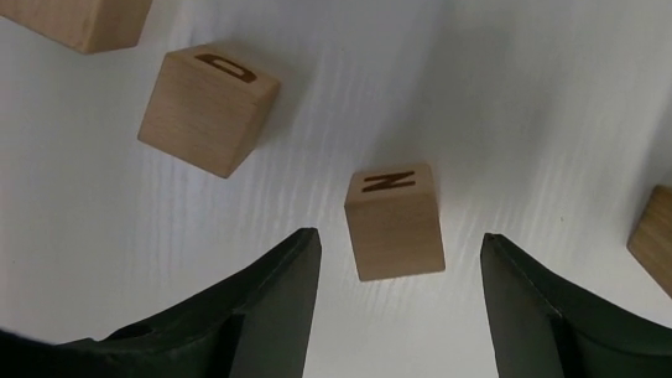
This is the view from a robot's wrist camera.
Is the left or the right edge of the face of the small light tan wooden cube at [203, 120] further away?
Left.
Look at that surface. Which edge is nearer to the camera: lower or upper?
Upper.
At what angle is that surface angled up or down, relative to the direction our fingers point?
30 degrees up.
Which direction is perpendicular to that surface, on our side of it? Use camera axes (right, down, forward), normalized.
x=-0.09, y=0.36, z=-0.93
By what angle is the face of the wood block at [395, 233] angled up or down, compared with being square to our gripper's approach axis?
29 degrees up.
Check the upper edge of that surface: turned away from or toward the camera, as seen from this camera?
Toward.
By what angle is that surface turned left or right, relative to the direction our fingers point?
1 degree right.
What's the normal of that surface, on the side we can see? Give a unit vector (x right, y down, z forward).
x=-0.10, y=0.36, z=-0.93
